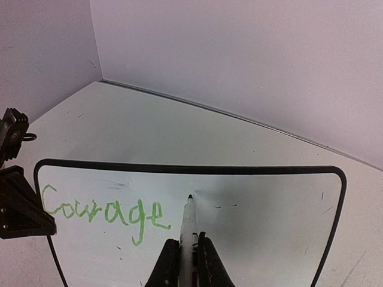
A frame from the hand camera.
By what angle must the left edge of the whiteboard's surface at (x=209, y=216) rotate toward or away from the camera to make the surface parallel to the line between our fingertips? Turn it 3 degrees toward the camera.
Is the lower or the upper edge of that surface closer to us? The upper edge.
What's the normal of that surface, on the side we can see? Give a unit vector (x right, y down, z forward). (-0.03, 0.14, -0.99)
